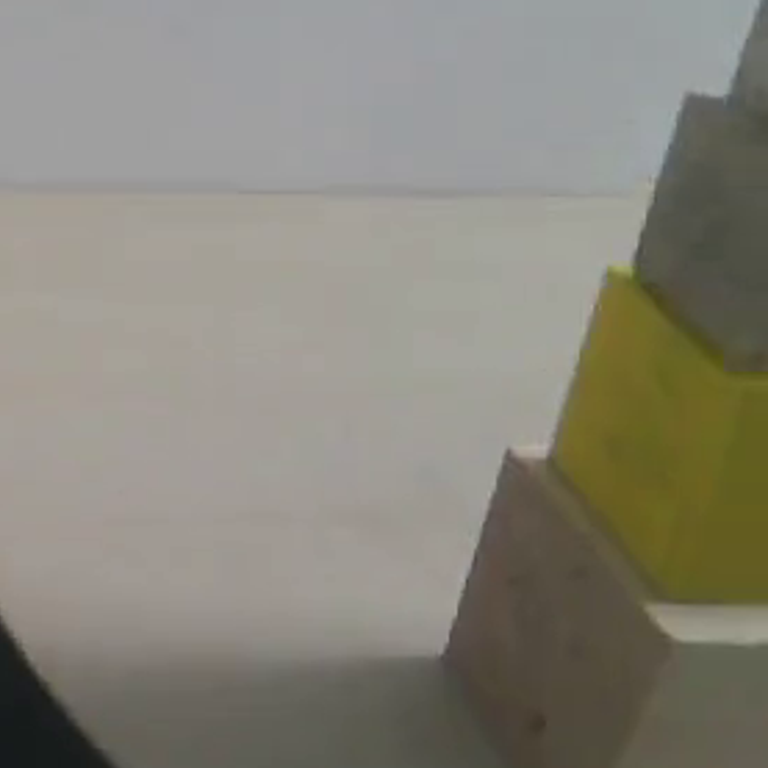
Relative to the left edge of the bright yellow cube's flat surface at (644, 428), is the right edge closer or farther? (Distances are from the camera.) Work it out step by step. Normal (right, down, forward): x=-0.92, y=0.03, z=-0.39
Result: Closer.
